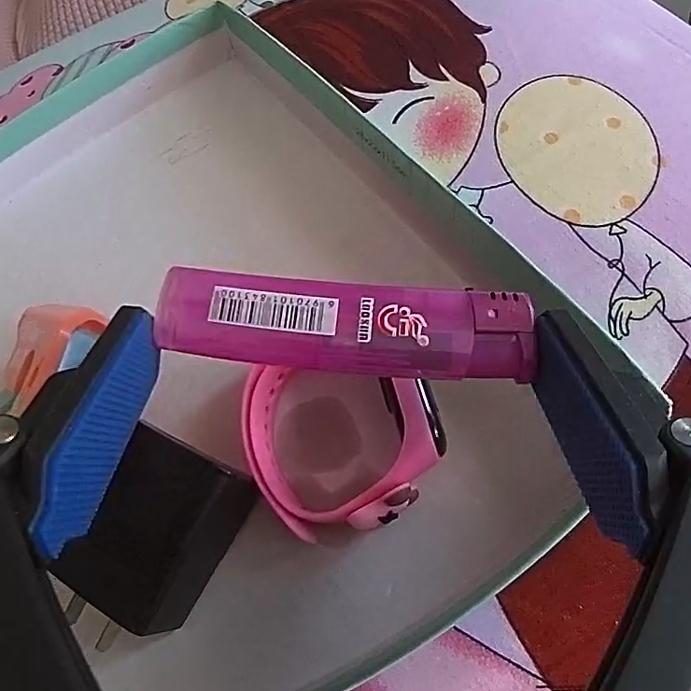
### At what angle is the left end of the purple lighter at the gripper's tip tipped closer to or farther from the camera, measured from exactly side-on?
2° farther from the camera

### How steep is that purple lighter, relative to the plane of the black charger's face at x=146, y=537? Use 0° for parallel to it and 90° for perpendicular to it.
10°

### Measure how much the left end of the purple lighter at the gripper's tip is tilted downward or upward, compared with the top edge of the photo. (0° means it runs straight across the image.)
5° upward

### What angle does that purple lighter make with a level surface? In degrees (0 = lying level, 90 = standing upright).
10°

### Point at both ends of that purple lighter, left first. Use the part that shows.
x=155, y=305 and x=537, y=339

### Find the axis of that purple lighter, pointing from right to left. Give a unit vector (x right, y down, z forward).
x=-1.00, y=-0.09, z=0.04

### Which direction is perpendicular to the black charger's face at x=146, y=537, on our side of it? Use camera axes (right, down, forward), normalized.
x=-0.18, y=-0.29, z=-0.94

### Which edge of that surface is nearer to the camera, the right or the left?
The right edge

